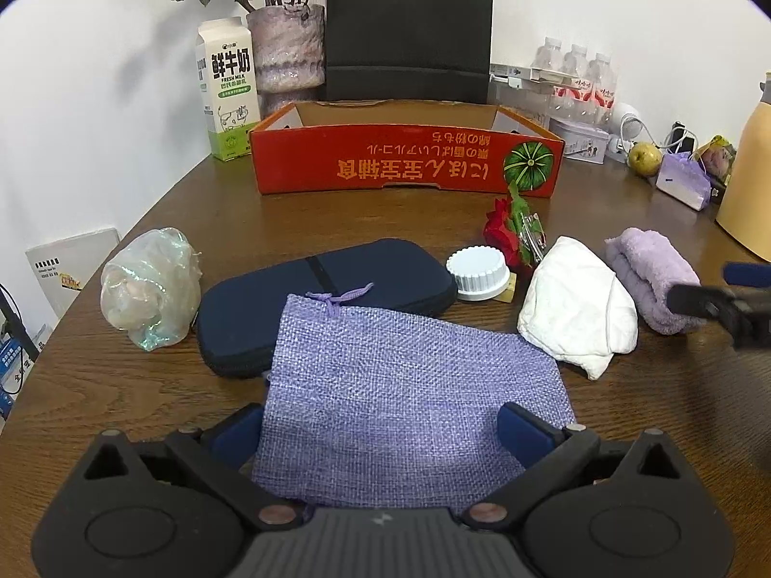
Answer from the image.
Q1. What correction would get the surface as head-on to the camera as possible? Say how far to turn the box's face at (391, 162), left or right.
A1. turn it left by 3 degrees

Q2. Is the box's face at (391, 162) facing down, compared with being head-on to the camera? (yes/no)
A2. yes

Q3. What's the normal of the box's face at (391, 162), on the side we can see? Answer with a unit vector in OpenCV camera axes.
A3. [0.04, 0.64, -0.77]

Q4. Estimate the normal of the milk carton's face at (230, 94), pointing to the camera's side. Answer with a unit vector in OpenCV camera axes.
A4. [0.63, 0.46, -0.63]

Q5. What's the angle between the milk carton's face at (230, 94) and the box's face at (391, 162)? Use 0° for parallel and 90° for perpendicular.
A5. 37 degrees

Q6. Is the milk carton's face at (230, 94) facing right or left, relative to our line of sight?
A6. right

